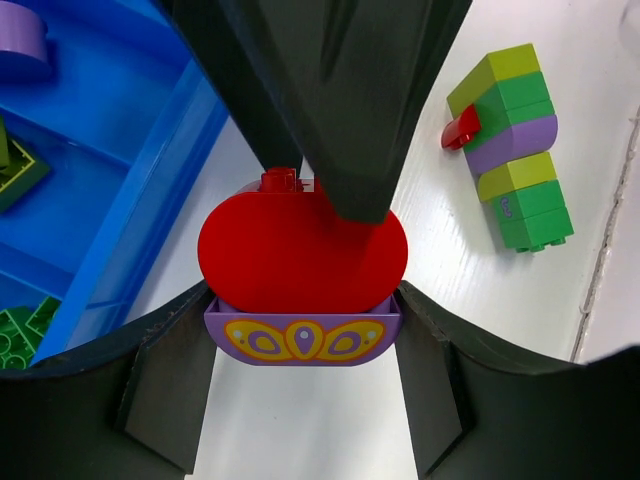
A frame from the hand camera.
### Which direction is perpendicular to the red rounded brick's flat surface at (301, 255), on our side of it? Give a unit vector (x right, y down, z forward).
[-0.03, 0.27, -0.96]

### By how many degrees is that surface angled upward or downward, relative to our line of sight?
18 deg downward.

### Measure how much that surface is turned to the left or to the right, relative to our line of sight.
5 deg to the left.

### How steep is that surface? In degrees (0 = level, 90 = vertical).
21 deg.

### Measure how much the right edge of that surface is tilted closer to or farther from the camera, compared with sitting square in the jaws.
2 deg closer to the camera.

